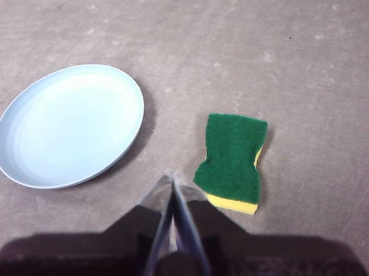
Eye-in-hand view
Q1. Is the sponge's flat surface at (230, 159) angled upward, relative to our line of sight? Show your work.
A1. Normal (right, down, forward): x=-0.15, y=-0.49, z=-0.86
Result: yes

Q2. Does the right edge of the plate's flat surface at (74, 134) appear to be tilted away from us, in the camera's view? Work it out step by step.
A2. Normal (right, down, forward): x=-0.11, y=-0.54, z=-0.83
Result: no

